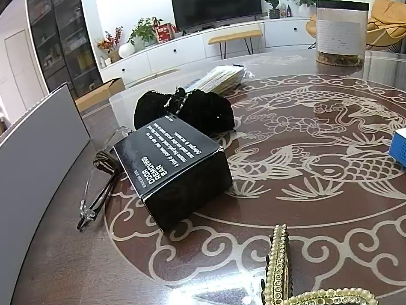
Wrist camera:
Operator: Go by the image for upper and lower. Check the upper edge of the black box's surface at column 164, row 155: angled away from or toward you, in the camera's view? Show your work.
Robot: Normal (right, down, forward): (-0.28, -0.81, -0.52)
Result: Away from me
